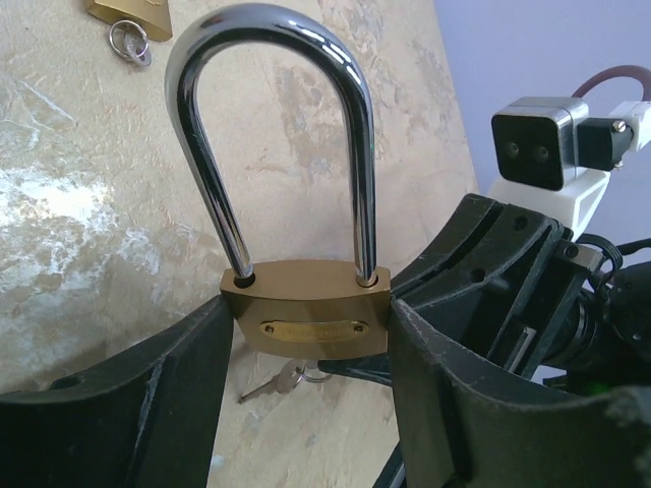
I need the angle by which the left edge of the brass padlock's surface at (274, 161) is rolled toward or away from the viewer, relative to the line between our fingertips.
51° toward the viewer.
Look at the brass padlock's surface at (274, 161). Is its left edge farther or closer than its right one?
Closer.
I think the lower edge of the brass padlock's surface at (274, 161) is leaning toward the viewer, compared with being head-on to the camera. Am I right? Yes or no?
Yes.
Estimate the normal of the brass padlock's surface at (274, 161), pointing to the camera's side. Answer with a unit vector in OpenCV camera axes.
[0.78, -0.14, -0.61]
